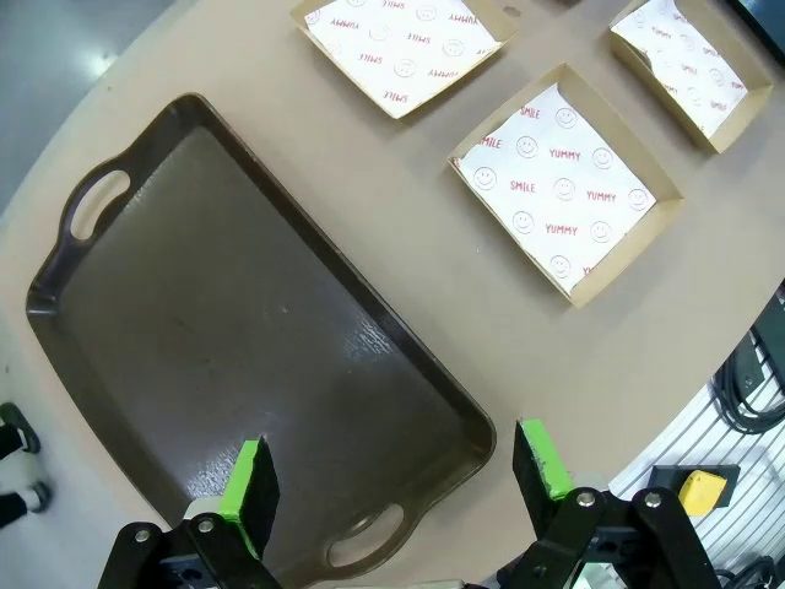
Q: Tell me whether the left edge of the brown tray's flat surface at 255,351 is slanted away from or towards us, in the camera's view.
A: Away.
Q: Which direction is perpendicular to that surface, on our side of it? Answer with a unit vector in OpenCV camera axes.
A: [-0.07, 0.00, -1.00]
